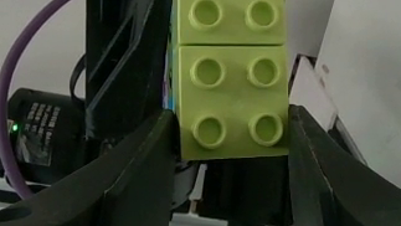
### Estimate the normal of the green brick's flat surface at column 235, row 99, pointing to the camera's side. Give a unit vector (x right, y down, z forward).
(0.05, -0.03, -1.00)

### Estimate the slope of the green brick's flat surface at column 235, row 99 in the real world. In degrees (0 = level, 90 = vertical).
87 degrees.

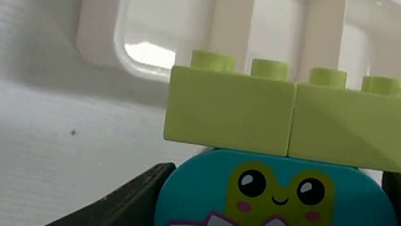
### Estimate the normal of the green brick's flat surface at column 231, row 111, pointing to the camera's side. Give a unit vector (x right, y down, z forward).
(-0.23, 0.07, -0.97)

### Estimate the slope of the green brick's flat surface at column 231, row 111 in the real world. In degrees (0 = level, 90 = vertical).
50 degrees.

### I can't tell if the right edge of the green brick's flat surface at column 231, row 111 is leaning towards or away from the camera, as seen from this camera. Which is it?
Towards.

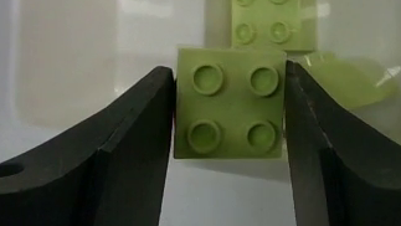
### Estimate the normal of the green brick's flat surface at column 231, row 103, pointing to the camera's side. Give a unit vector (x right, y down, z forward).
(-0.03, 0.15, -0.99)

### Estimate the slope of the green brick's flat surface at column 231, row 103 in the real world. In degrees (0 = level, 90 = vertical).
32 degrees.

